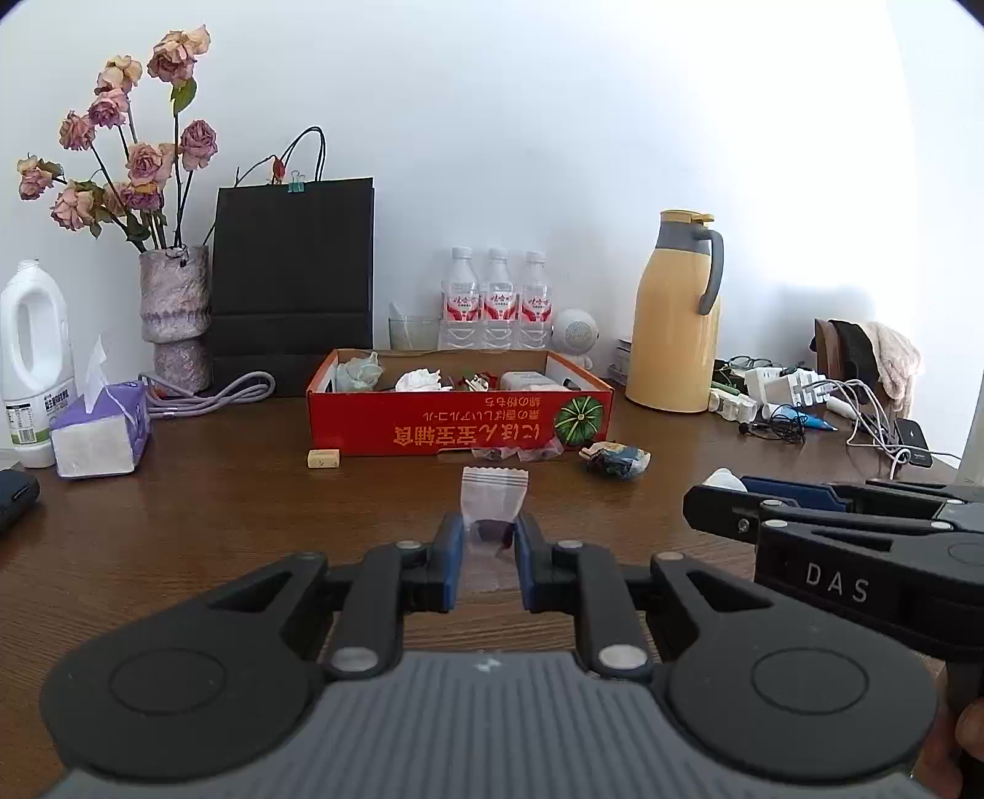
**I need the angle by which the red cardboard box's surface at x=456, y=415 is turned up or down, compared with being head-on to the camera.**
down by 22°

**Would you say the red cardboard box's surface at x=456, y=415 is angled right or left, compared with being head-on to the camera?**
right

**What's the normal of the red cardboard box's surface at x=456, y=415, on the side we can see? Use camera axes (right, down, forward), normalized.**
(0.20, 0.33, -0.92)

